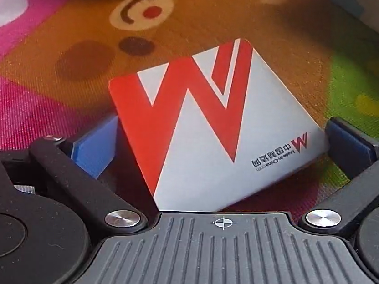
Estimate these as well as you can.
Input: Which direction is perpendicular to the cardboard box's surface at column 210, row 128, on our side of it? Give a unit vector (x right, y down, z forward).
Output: (-0.01, -0.49, -0.87)
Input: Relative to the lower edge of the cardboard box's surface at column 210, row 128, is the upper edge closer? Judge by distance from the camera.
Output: No
